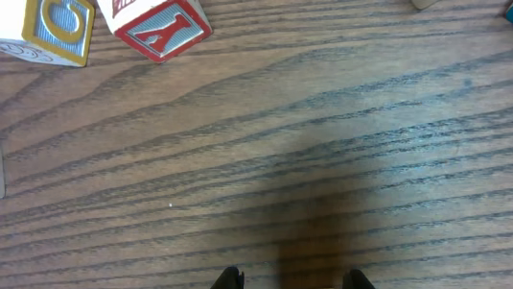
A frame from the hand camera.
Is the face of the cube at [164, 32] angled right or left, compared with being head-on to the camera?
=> right
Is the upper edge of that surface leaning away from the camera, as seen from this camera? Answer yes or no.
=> no
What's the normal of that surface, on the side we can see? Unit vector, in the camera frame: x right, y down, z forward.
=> [0.40, 0.89, -0.22]
